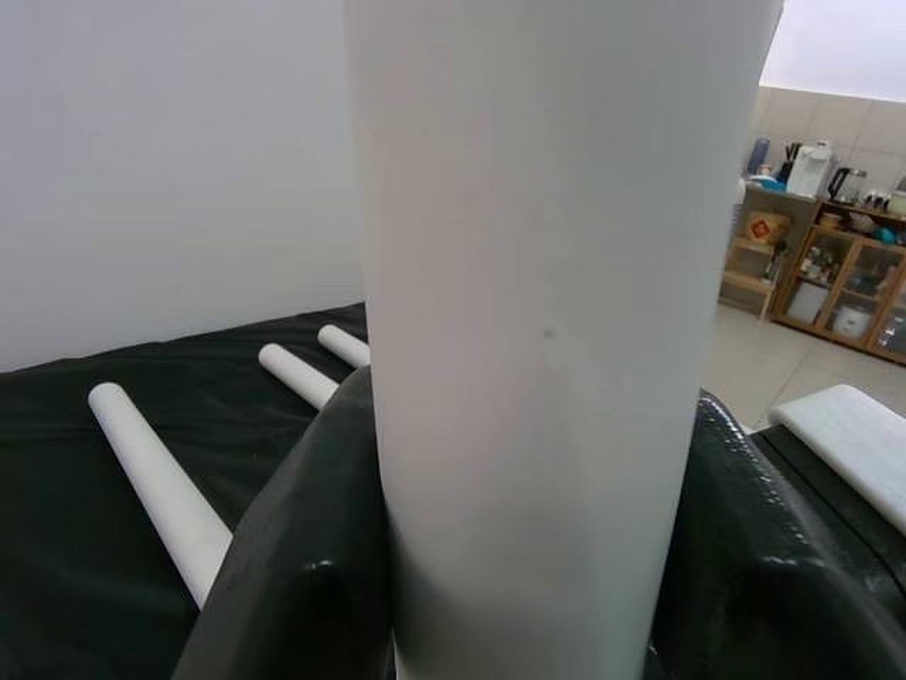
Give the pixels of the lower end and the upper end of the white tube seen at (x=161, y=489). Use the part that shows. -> (x=220, y=594) and (x=102, y=383)
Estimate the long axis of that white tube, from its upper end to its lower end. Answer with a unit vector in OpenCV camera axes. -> x=0.64, y=0.37, z=-0.67
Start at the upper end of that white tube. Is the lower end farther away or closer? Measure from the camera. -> Closer
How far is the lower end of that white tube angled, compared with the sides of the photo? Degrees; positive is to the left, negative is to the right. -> -29
